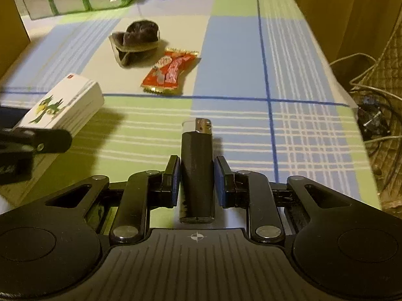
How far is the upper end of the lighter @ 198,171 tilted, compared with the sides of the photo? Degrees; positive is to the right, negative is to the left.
-1
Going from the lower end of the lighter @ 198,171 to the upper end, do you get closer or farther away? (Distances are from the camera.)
farther away
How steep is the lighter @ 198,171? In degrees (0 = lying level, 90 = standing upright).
3 deg
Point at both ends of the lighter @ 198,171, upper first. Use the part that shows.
197,118 and 198,223
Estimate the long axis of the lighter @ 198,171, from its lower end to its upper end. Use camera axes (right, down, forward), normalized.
x=-0.02, y=-0.82, z=0.57
